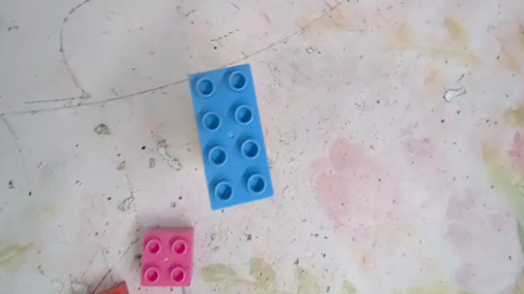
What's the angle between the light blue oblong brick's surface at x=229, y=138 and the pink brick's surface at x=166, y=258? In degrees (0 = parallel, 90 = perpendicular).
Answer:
3 degrees.
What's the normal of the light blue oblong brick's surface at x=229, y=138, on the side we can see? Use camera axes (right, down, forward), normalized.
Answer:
x=0.07, y=0.01, z=-1.00
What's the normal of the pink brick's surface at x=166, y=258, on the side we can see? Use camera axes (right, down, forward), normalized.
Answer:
x=0.12, y=-0.01, z=-0.99
